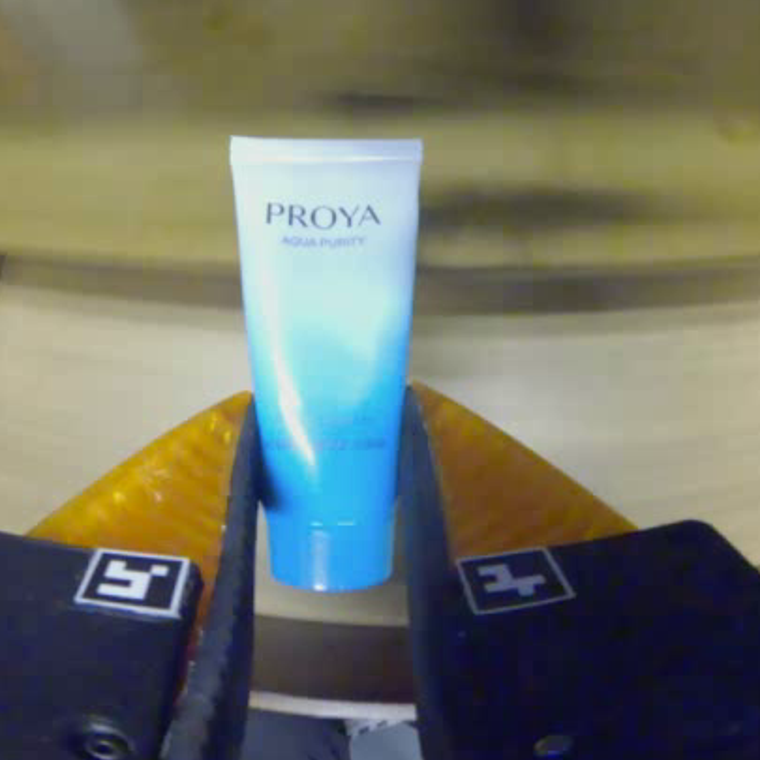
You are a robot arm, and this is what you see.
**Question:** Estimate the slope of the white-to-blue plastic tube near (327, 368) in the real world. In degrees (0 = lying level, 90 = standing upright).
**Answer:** 34 deg

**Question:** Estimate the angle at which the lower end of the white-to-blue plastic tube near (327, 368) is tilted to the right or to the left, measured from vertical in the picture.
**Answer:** Right by 1 deg

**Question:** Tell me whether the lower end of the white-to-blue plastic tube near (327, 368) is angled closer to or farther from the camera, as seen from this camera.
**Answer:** Farther

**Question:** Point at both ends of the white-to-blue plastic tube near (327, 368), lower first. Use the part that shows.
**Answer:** (331, 592) and (325, 137)

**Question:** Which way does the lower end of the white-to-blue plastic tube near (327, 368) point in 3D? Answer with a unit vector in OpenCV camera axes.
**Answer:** [-0.01, 0.90, 0.44]

